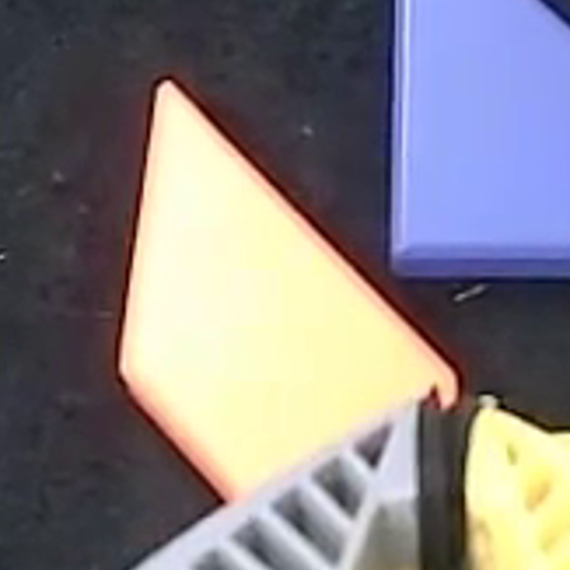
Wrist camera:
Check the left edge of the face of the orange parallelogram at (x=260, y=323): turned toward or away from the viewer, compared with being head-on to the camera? Away from the viewer.
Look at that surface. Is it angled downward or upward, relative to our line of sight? Upward.
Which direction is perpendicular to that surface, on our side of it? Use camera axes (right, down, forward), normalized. x=-0.16, y=-0.31, z=-0.94
